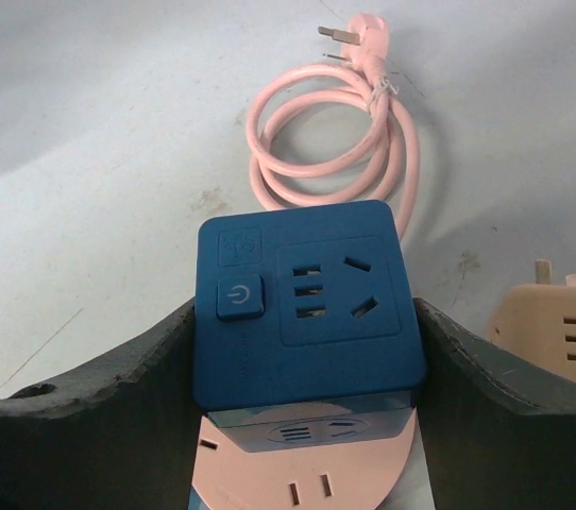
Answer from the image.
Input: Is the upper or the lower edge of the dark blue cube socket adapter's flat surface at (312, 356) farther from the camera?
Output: Upper
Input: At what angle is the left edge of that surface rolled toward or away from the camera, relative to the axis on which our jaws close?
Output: Away by 4°
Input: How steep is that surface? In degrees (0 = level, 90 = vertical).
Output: 6°
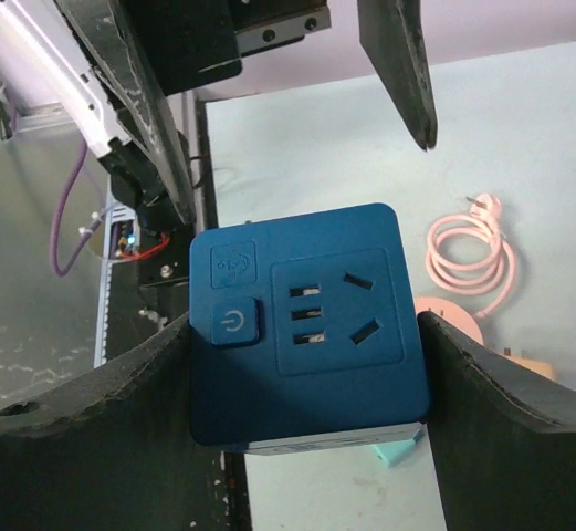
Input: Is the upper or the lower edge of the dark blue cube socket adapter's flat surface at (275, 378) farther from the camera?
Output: Upper
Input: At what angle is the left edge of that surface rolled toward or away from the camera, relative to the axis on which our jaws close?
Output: Away by 7°
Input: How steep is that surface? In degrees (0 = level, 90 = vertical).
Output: 13°
